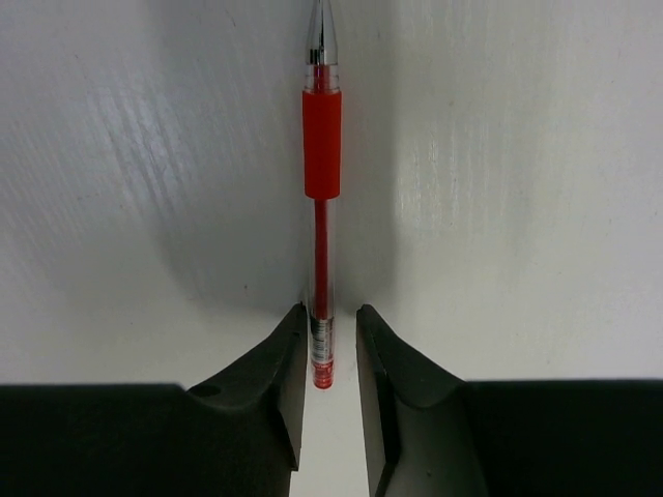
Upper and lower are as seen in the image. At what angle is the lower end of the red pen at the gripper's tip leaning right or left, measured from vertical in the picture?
0 deg.
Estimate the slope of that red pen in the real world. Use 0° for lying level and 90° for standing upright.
1 deg.
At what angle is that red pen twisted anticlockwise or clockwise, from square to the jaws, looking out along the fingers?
2 deg clockwise.
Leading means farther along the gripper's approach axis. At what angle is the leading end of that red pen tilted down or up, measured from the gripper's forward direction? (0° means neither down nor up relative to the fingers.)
74 deg up.
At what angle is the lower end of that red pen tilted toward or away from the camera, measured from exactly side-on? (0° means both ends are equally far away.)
32 deg away.
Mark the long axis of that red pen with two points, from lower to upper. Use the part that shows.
(321, 388) and (323, 0)
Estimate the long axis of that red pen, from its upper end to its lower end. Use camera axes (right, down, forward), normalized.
x=-0.02, y=0.85, z=0.53
